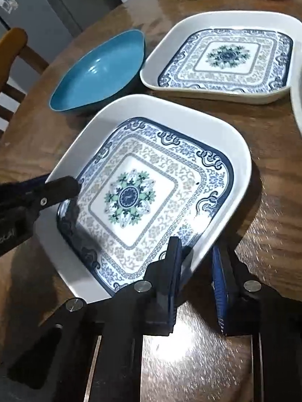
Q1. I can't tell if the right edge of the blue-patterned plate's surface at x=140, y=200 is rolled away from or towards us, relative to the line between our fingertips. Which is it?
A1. Towards.

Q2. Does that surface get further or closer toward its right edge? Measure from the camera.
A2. Closer.

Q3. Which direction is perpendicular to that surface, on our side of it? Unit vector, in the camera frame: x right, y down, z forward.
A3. [-0.44, -0.31, -0.84]

